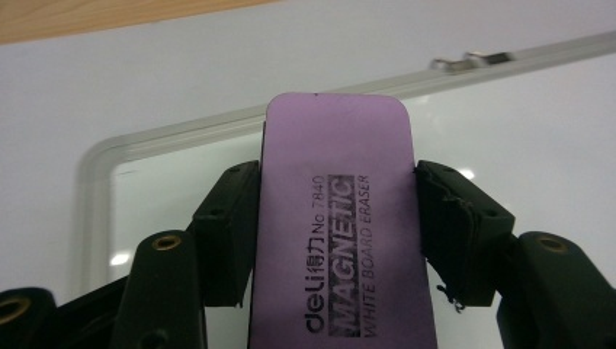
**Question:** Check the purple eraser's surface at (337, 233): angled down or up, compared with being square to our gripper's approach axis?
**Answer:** Up

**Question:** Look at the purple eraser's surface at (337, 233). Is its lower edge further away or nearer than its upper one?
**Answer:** Nearer

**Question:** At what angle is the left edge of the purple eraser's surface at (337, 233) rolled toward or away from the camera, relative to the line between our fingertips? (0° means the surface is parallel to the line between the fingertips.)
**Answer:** Toward by 2°

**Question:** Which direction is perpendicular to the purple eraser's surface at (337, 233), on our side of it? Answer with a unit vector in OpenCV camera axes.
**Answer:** (0.04, -0.41, -0.91)

